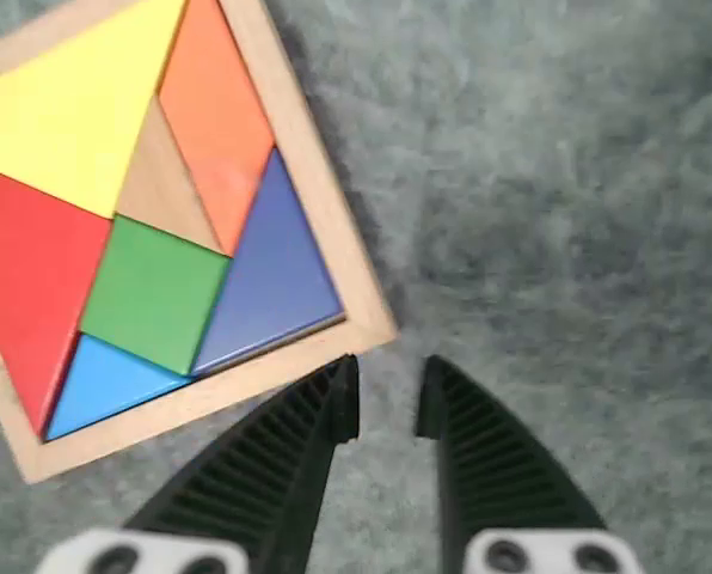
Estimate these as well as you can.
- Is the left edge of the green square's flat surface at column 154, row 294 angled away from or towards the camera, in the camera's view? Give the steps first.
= Normal (right, down, forward): x=-0.17, y=0.07, z=-0.98
Result: away
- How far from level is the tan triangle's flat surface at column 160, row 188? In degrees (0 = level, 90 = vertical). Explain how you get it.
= Normal (right, down, forward): x=-0.17, y=0.07, z=-0.98
Up: x=-0.21, y=0.09, z=-0.97
Result: 2 deg
